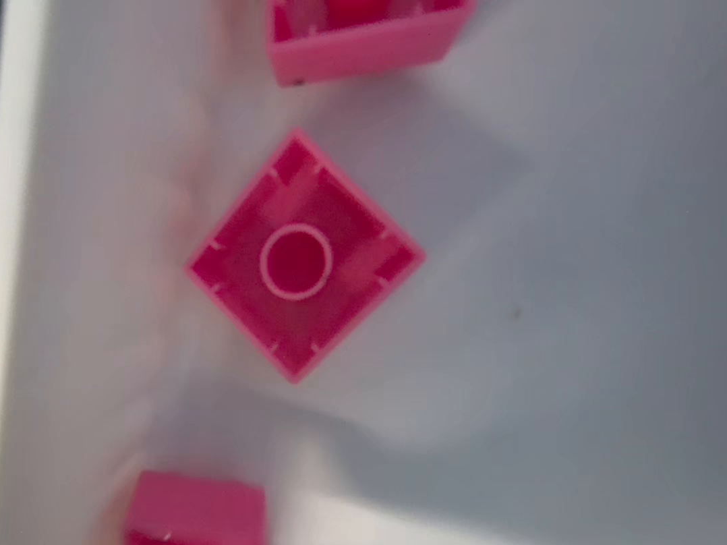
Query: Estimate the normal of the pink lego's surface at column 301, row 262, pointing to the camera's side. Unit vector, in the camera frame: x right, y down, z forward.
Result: (0.11, 0.01, -0.99)
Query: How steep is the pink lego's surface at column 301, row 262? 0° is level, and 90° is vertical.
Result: 3 deg
